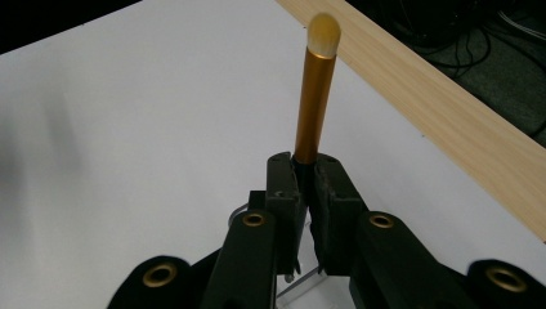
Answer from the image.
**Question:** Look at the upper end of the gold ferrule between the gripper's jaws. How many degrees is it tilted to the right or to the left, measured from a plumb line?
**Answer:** To the right by 5 deg

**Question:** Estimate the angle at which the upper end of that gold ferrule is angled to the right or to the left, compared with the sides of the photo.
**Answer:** To the right by 8 deg

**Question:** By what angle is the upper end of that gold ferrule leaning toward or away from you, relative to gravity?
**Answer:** Away from me by 20 deg

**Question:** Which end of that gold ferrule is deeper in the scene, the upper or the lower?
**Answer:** The lower end

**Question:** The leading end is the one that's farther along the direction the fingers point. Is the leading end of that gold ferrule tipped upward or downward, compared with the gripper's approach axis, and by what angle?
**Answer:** Downward by 67 deg

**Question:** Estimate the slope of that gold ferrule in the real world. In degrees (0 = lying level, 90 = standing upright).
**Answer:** 69 deg

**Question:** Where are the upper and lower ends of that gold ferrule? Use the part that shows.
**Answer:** (321, 50) and (305, 163)

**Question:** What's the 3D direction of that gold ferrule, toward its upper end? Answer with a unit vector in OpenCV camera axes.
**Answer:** (0.03, -0.75, -0.66)

